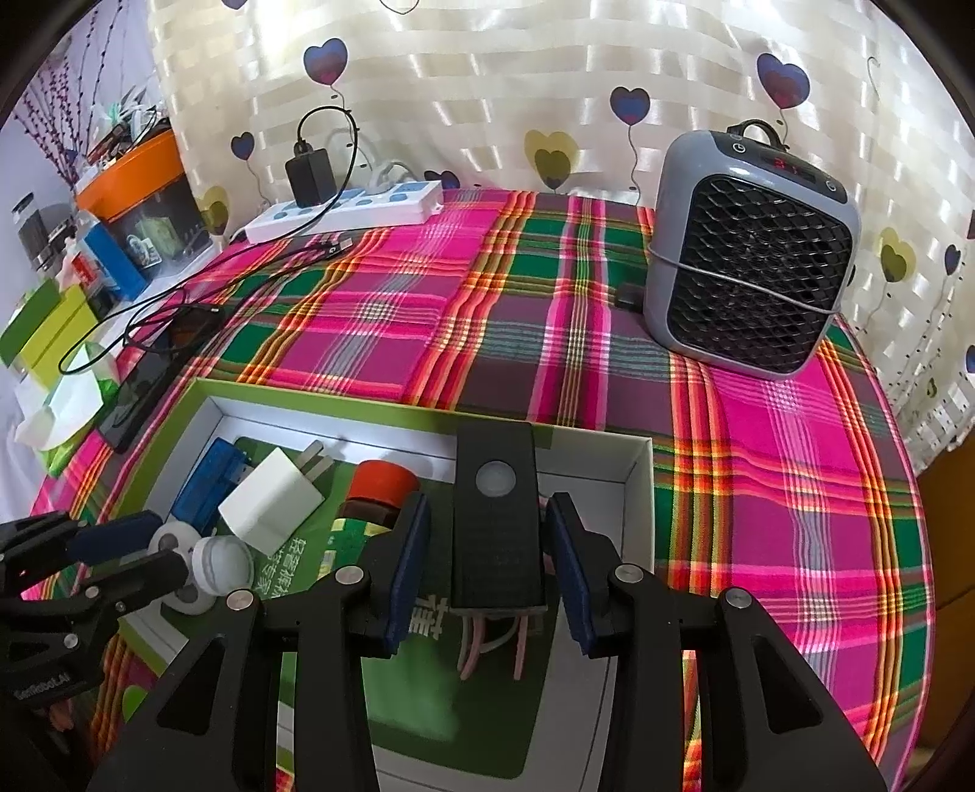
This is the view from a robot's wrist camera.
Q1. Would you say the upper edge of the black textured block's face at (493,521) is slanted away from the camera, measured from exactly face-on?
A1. Yes.

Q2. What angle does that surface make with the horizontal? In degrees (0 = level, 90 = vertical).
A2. 1 degree.

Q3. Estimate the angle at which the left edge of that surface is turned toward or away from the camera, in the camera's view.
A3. Away by 4 degrees.

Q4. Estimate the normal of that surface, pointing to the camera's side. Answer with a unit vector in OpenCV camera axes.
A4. (-0.07, -0.64, -0.76)

